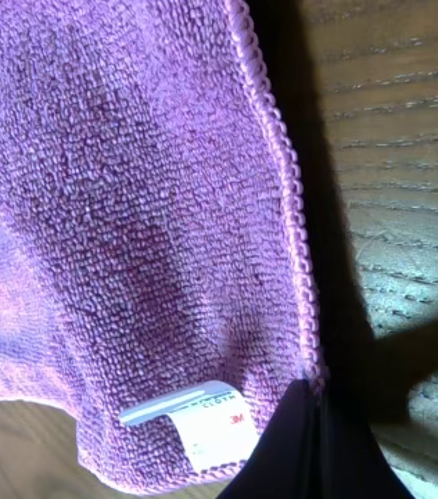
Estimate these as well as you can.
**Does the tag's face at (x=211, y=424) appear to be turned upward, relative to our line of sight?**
Nope

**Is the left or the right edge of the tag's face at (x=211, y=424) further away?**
Left

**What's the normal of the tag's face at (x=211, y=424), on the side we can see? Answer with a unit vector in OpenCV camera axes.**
x=-0.52, y=0.23, z=-0.83

